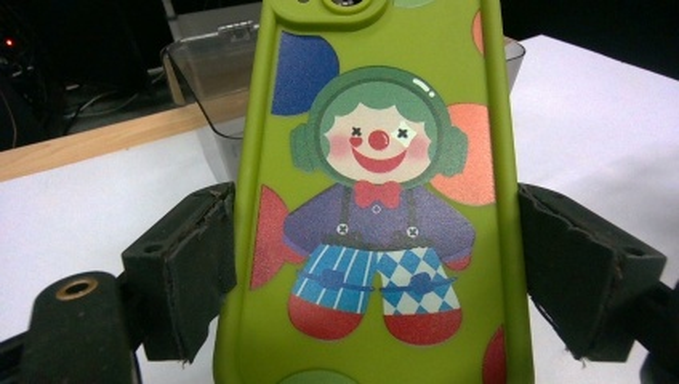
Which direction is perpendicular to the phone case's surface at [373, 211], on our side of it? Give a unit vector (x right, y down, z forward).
x=-0.05, y=-0.22, z=-0.97
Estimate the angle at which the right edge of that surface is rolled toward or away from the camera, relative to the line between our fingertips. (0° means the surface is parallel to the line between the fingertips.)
toward by 3°
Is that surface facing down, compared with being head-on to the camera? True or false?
false
